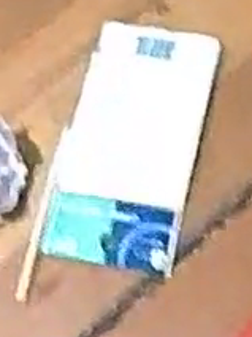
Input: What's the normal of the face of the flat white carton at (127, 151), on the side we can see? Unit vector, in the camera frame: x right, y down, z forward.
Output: x=-0.08, y=-0.32, z=-0.95
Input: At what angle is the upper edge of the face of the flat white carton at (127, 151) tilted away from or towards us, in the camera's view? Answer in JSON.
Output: {"direction": "away", "degrees": 19}
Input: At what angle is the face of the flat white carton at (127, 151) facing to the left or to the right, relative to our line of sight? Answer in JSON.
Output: {"direction": "left", "degrees": 5}
